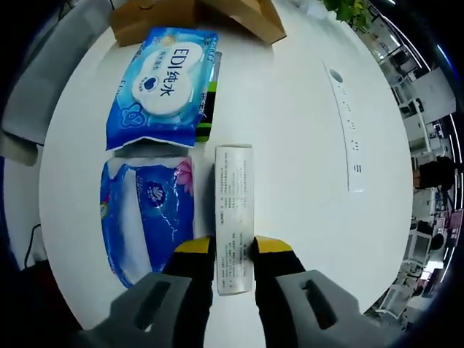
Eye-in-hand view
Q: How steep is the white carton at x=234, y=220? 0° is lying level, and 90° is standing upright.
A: 1 degree
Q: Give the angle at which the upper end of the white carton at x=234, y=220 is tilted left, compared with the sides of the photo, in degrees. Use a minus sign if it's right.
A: 0
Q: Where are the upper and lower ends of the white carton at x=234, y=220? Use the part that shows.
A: x=233, y=145 and x=234, y=294
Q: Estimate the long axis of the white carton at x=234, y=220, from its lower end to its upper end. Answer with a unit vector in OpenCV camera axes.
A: (0.00, -0.99, 0.14)
